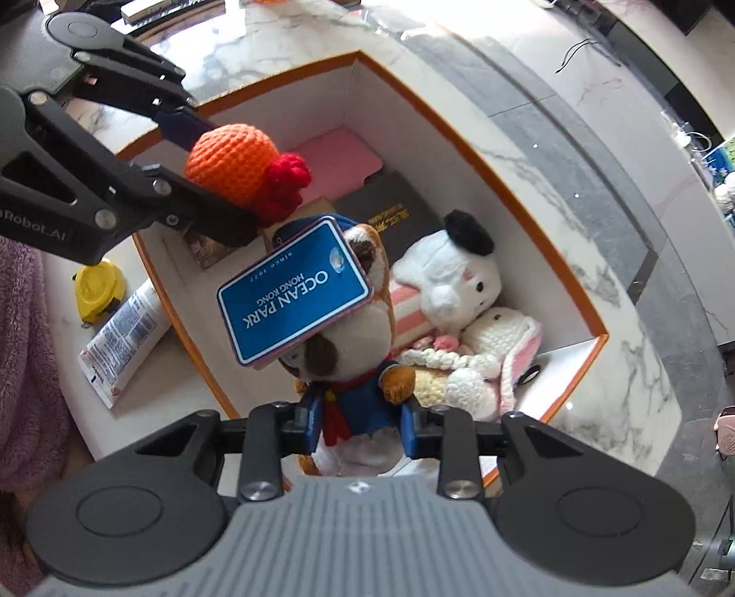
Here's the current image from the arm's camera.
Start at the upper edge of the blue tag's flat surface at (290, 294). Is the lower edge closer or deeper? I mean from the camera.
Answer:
Closer
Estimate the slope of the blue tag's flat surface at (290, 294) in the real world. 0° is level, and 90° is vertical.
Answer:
23 deg
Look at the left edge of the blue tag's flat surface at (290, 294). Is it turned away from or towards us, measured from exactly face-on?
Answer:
Away
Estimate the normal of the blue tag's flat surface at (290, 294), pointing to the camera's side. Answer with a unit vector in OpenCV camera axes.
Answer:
[-0.21, -0.22, -0.95]
